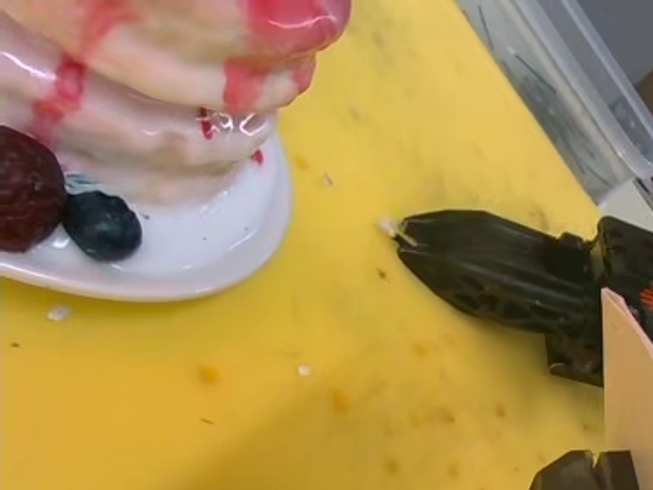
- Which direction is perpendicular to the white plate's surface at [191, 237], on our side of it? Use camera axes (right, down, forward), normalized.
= (0.63, -0.51, -0.59)
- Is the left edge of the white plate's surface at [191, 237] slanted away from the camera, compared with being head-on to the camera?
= nope
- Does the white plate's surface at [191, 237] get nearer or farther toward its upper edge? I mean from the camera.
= farther
